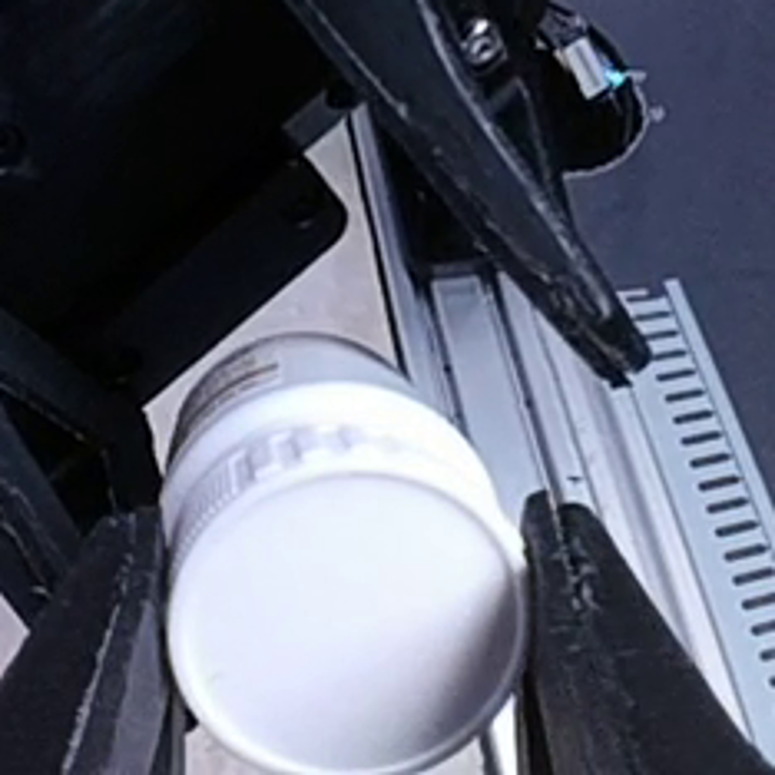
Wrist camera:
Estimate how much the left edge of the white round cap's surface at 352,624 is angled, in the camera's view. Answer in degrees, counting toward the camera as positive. 8
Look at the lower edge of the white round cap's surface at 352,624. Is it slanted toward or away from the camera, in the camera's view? Away from the camera
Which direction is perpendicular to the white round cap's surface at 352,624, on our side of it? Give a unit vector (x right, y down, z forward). (0.15, 0.26, -0.95)
